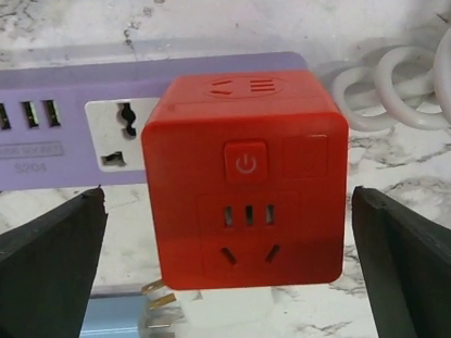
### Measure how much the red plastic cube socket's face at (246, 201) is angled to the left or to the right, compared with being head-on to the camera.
right by 3°

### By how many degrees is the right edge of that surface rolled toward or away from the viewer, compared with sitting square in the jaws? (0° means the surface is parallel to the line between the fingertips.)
away by 3°

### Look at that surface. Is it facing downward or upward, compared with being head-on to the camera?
down

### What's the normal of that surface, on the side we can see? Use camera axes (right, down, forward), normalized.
[0.00, 0.40, -0.92]

